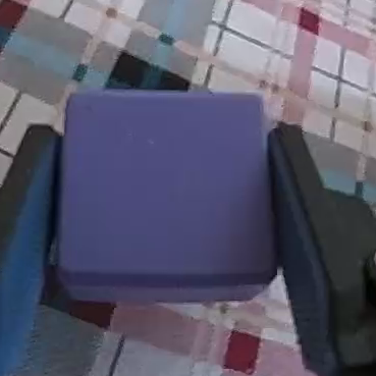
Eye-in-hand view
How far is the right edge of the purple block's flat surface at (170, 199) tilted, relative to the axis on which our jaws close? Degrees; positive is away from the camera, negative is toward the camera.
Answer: 5
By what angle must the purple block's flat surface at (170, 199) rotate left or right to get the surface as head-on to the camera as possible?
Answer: turn it 6 degrees left
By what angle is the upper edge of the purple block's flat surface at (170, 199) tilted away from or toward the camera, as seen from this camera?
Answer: 13 degrees away from the camera
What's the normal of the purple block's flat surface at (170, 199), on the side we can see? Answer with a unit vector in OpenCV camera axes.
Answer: [0.13, -0.24, -0.96]
